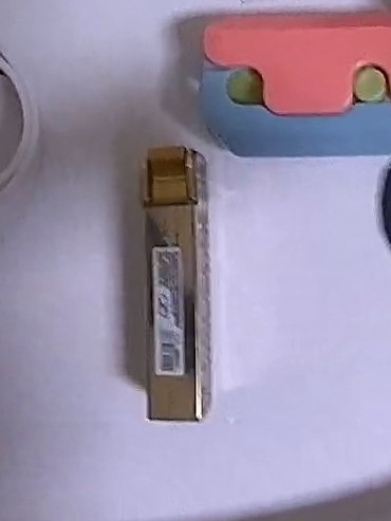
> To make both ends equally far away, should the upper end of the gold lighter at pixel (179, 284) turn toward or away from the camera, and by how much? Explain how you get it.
Ends: upper (177, 146); lower (178, 421)
Axis, lower to upper (right, down, forward): x=-0.02, y=-1.00, z=-0.03
Result: Turn it 4° away from the camera.
